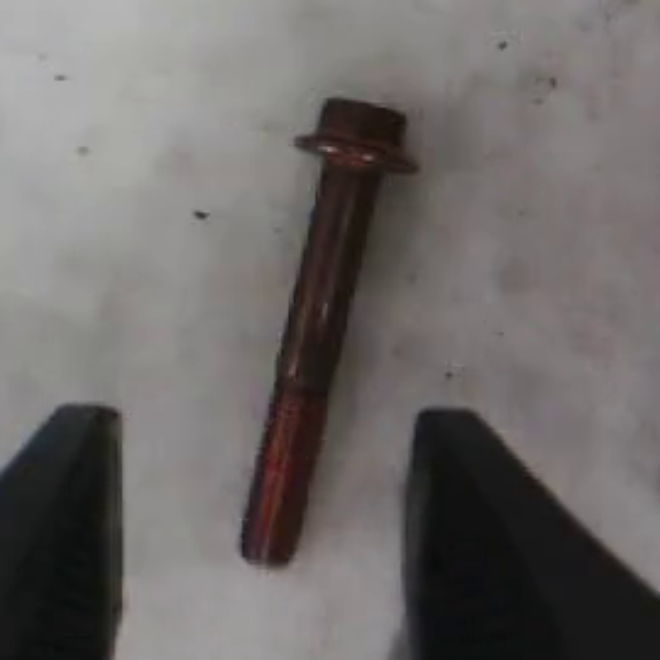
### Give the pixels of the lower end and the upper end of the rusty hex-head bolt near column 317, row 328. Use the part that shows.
column 262, row 565 and column 369, row 104

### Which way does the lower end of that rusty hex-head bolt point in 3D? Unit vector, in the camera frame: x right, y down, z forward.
x=-0.23, y=0.97, z=0.07

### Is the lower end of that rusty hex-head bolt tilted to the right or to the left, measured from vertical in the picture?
to the left

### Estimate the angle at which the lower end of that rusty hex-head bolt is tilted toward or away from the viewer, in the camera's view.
4 degrees away from the viewer

